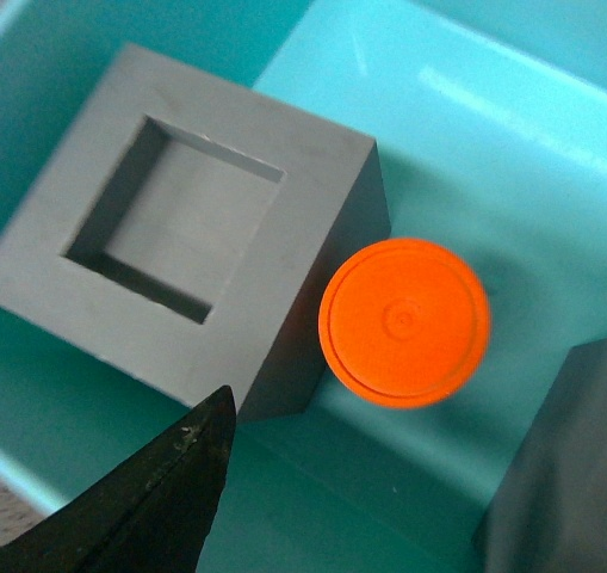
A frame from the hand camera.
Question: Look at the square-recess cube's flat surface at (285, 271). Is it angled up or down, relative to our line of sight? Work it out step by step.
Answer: Normal (right, down, forward): x=-0.22, y=-0.22, z=-0.95
Result: Up.

